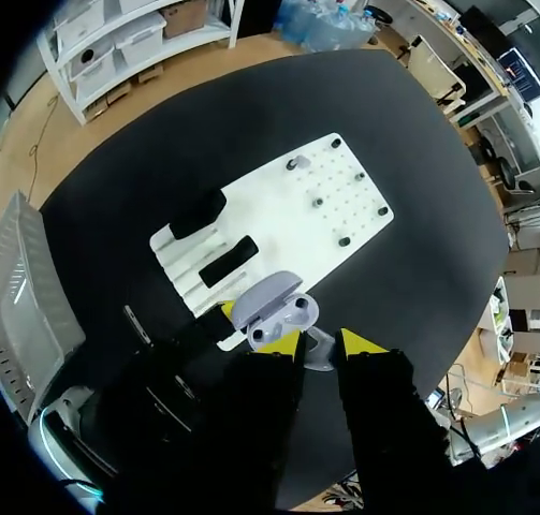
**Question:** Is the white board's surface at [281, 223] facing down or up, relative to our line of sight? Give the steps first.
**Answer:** Normal (right, down, forward): (0.15, -0.09, -0.99)
Result: up

